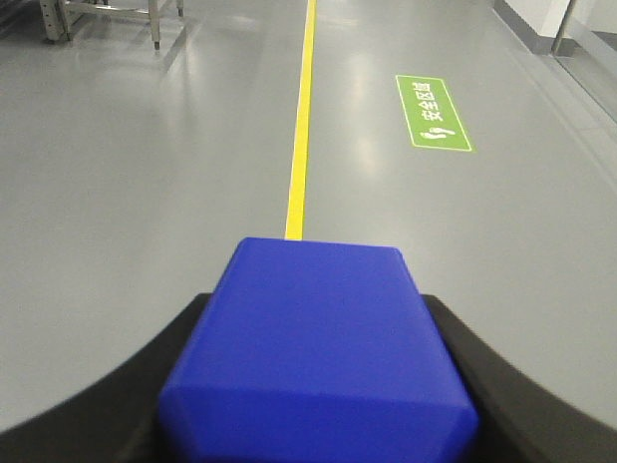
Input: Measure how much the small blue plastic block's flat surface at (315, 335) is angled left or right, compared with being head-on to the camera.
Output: right by 7°
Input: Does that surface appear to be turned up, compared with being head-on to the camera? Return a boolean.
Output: true
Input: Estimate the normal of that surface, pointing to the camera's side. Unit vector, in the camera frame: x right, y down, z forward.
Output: (0.06, -0.92, -0.39)
